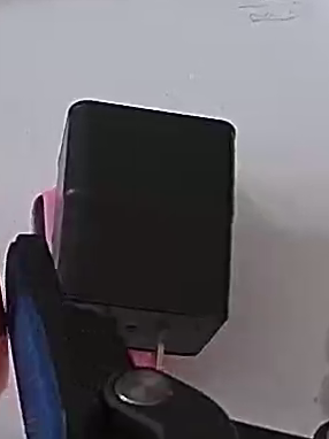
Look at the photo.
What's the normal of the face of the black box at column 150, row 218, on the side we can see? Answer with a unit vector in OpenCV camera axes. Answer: (0.27, -0.44, -0.86)
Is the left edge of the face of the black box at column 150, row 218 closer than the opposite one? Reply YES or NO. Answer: YES
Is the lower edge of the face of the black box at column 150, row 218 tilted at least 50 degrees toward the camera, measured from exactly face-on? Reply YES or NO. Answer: NO
